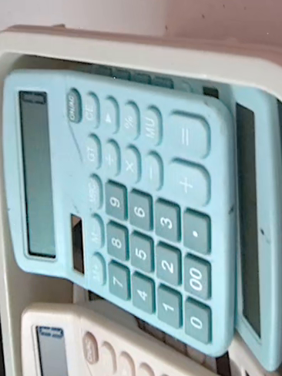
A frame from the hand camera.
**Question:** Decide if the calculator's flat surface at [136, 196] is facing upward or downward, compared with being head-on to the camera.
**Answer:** Down.

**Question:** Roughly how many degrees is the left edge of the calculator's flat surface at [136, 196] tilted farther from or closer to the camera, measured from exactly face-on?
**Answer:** Farther by 45 deg.

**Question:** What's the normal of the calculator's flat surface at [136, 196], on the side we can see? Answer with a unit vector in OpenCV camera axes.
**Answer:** [-0.66, 0.33, -0.68]

